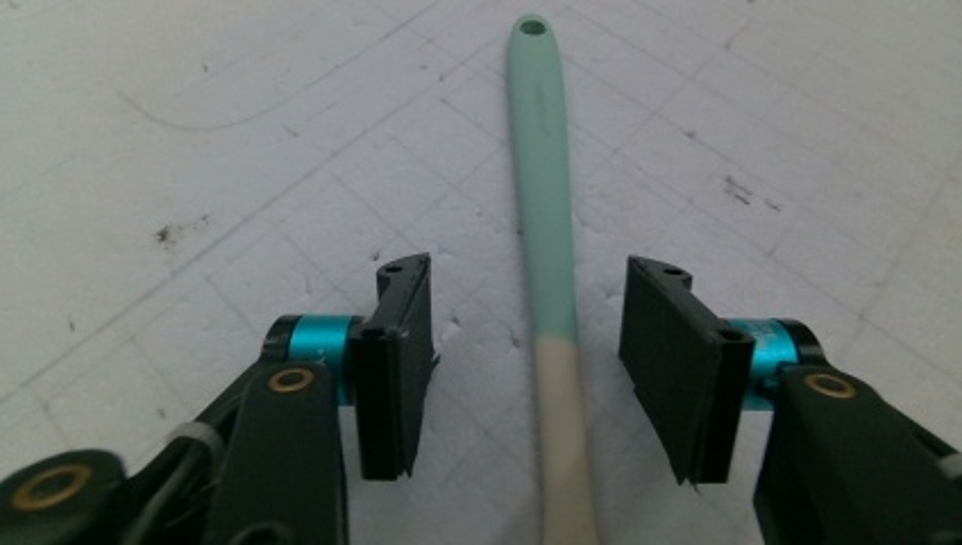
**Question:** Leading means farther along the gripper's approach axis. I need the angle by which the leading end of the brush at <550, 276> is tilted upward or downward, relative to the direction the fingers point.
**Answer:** upward by 46°

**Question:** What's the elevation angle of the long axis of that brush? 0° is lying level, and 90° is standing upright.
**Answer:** 0°

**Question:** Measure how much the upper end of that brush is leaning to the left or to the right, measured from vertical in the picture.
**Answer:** to the left by 5°

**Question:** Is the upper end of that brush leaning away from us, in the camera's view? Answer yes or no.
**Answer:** yes

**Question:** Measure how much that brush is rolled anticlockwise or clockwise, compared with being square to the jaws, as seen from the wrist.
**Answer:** anticlockwise by 1°

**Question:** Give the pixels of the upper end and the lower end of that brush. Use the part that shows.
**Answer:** <526, 14> and <572, 544>

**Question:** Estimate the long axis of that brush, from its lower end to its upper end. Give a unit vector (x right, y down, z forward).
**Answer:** x=-0.02, y=-0.90, z=0.44

